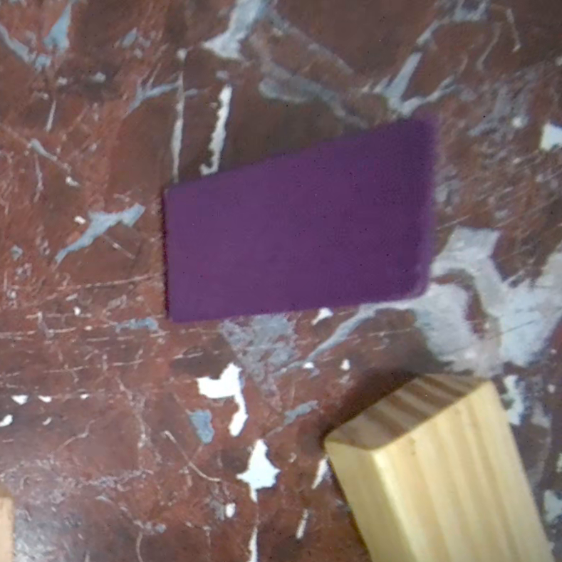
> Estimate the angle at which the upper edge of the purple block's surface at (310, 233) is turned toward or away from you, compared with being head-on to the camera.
0 degrees
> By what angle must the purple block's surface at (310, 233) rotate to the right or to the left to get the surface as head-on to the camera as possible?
Turn it to the right by 3 degrees
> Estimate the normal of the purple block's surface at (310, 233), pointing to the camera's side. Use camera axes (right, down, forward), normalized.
[-0.08, 0.07, -0.99]
